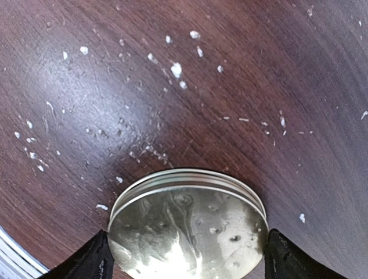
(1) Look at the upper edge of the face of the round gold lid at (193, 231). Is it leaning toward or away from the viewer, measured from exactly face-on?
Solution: toward
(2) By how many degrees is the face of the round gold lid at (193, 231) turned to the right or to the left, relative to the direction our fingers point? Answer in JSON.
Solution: {"direction": "right", "degrees": 2}
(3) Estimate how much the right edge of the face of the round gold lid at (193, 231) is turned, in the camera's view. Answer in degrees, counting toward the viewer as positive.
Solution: -5
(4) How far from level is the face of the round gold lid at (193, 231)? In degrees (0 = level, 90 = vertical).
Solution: 5°
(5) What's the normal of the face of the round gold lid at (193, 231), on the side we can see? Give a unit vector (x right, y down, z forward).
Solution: [0.02, 0.22, -0.97]
